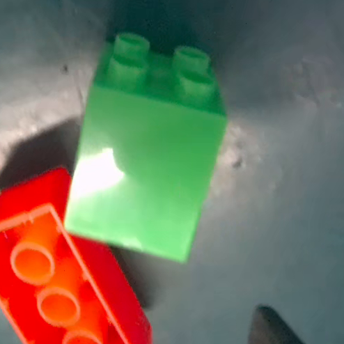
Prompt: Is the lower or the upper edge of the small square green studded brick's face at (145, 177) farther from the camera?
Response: lower

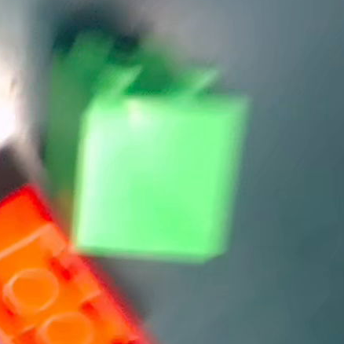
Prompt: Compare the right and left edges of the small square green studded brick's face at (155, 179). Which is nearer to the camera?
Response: left

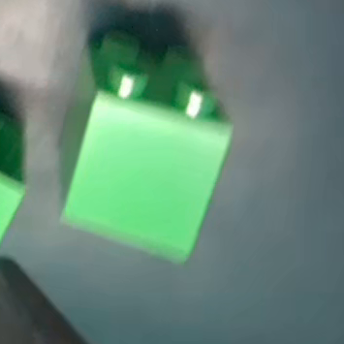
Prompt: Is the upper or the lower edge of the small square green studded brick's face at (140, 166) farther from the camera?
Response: lower

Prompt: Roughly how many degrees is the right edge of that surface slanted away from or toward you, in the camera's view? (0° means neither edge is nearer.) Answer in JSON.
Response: {"direction": "away", "degrees": 6}

